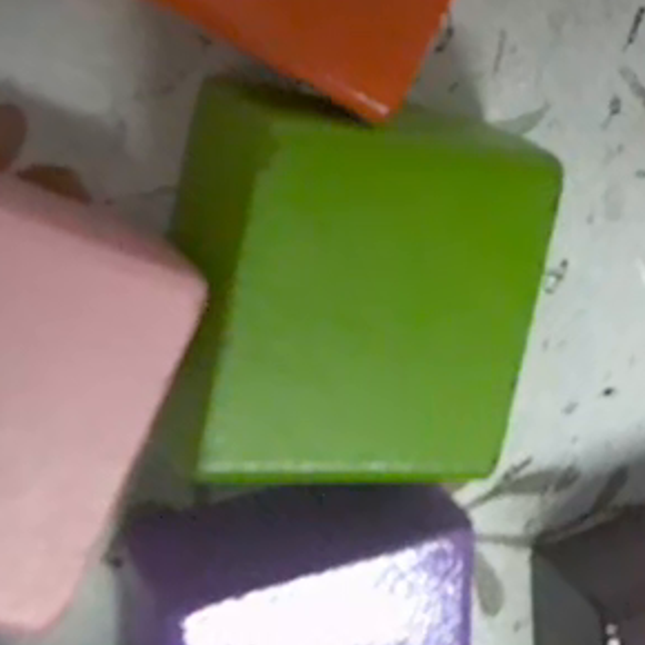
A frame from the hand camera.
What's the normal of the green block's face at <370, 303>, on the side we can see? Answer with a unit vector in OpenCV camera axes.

x=0.37, y=0.34, z=-0.86

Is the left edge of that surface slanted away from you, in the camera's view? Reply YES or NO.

NO

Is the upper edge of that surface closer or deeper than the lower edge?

closer

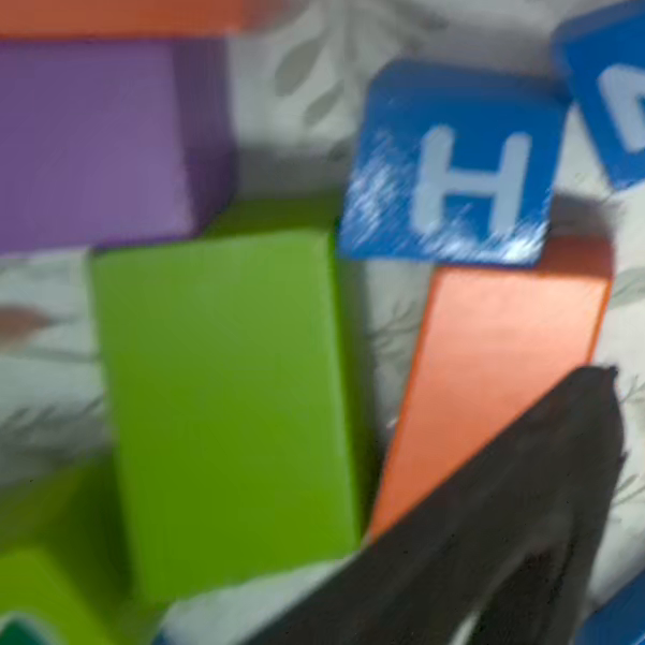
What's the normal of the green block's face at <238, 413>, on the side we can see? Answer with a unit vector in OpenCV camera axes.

x=-0.25, y=0.50, z=-0.83

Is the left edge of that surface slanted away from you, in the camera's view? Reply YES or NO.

YES

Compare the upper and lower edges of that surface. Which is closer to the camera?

the upper edge

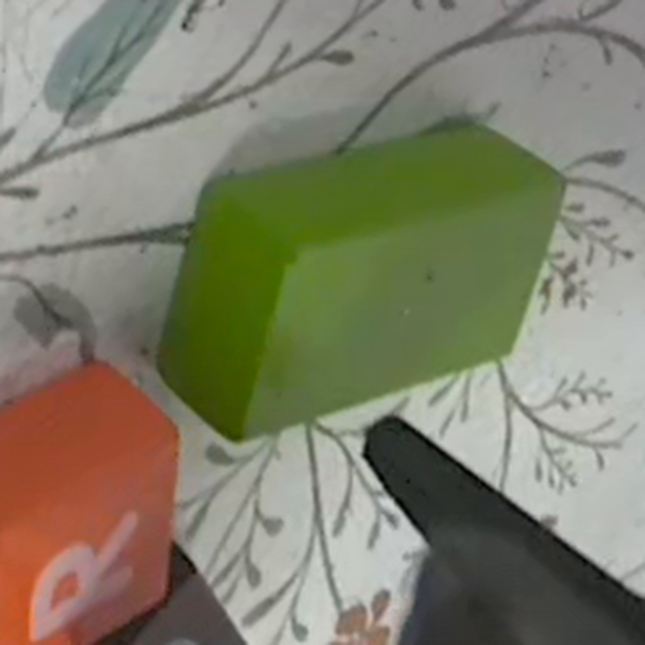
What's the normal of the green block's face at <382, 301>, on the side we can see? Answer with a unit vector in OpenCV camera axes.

x=0.70, y=0.54, z=-0.46

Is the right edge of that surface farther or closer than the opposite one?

farther

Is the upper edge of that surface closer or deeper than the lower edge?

closer

